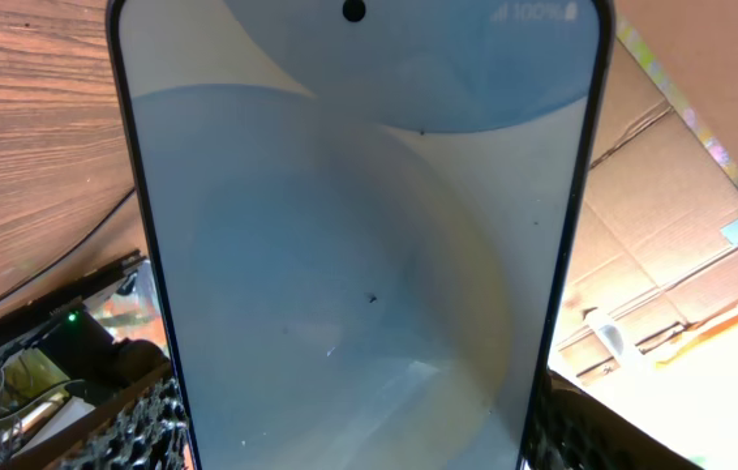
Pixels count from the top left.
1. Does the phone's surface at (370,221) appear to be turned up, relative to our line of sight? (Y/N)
N
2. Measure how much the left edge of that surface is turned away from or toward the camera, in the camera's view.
away from the camera by 1 deg
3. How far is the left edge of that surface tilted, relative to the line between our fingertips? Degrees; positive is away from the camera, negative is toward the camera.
1
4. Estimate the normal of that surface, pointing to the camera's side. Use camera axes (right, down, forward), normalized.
(-0.01, 0.35, -0.94)
